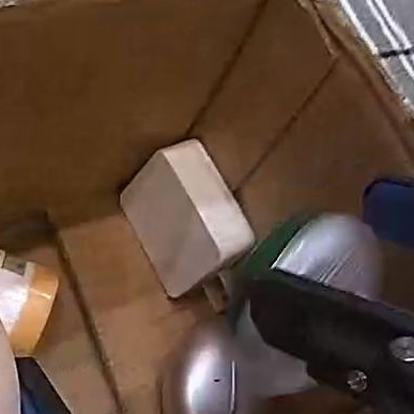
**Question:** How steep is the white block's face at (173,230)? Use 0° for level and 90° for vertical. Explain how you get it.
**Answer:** Normal (right, down, forward): [-0.65, 0.29, -0.70]
Up: [0.44, -0.44, -0.78]
Result: 82°

